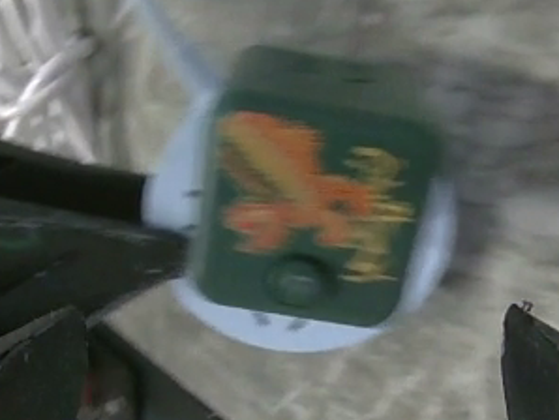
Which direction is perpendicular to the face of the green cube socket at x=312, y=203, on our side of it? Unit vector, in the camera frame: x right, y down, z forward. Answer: (-0.11, 0.39, -0.91)
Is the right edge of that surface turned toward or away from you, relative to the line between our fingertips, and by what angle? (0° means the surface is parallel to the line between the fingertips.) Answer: 3° toward
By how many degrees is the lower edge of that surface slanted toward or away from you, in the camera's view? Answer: 23° away
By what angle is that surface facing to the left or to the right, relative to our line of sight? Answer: 5° left
